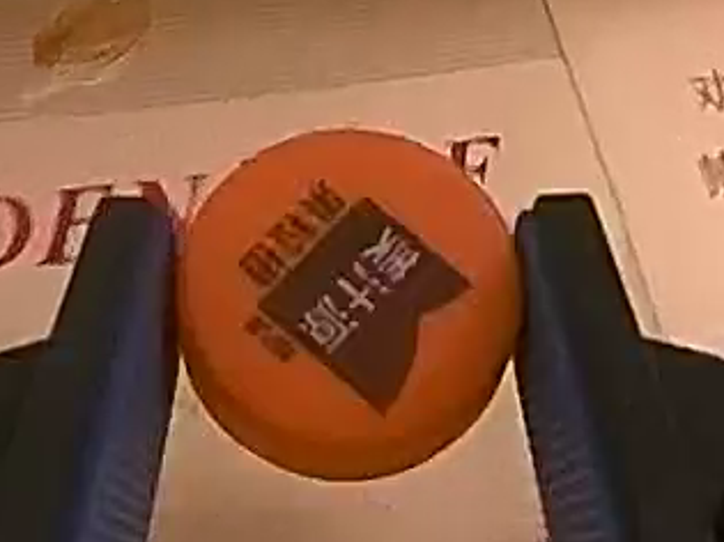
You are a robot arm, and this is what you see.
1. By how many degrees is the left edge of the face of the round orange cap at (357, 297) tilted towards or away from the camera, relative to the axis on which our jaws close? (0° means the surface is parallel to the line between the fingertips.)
2° away
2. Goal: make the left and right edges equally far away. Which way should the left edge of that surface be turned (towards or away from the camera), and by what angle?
0°
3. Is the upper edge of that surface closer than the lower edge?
no
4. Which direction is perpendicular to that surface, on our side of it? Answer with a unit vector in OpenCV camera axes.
[0.00, -0.33, -0.94]
